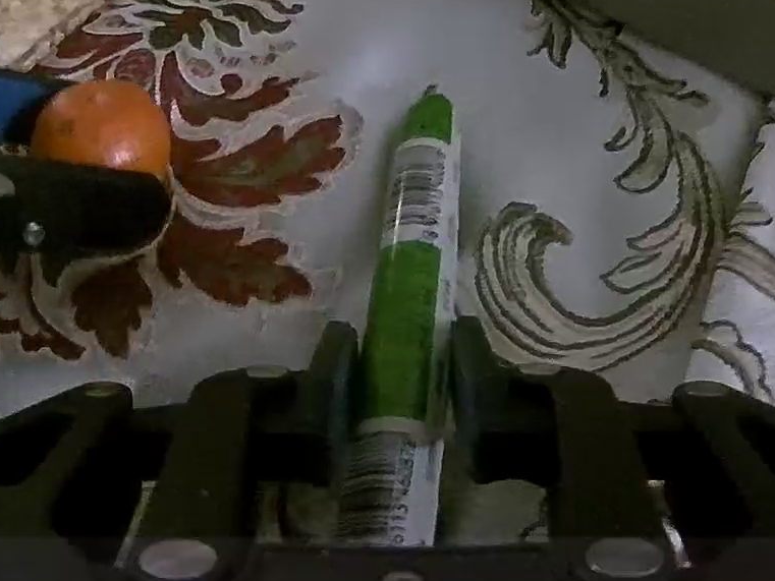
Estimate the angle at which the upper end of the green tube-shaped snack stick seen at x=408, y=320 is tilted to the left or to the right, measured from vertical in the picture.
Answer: Right by 6°.
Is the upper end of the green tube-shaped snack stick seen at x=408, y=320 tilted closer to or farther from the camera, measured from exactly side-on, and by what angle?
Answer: Farther by 53°.
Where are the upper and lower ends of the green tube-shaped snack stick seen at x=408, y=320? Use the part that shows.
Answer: x=431, y=89 and x=384, y=549
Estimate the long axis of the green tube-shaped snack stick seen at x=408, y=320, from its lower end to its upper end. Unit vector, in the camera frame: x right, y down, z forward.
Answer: (0.09, -0.65, 0.76)
